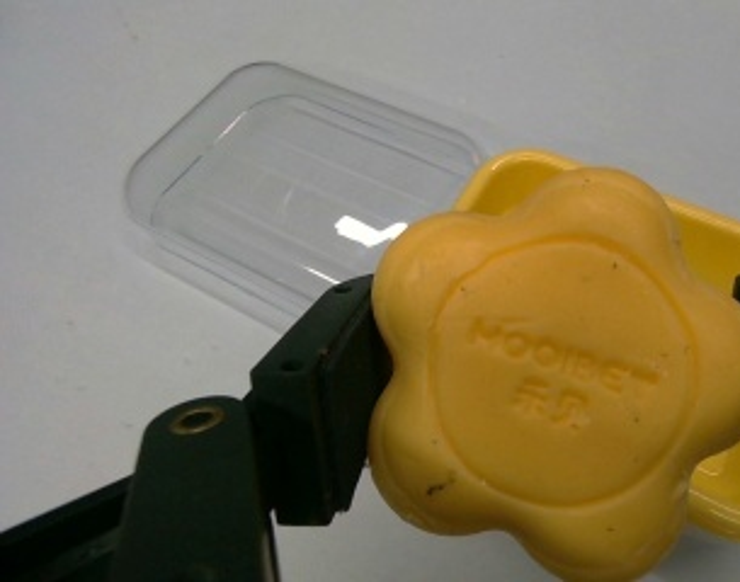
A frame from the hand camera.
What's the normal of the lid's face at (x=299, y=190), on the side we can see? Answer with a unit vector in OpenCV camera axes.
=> [-0.25, -0.46, -0.85]
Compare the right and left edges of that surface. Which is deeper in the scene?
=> left
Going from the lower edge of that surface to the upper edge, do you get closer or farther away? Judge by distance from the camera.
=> farther away
